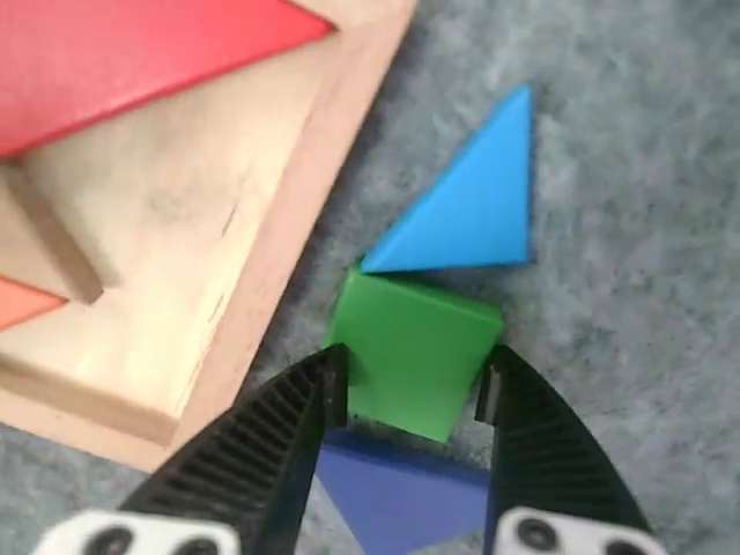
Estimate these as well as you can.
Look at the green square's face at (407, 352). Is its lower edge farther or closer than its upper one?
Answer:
Farther
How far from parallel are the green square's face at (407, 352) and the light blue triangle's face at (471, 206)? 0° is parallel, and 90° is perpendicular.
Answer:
1°
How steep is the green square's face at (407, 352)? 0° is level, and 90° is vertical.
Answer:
4°
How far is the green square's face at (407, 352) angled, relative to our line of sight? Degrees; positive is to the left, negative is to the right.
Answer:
1
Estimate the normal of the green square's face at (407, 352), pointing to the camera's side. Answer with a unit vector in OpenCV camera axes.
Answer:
[-0.07, 0.40, -0.91]
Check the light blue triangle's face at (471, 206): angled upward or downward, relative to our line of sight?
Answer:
Down
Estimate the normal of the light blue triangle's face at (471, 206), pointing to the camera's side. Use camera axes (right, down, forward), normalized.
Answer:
[-0.06, 0.39, -0.92]
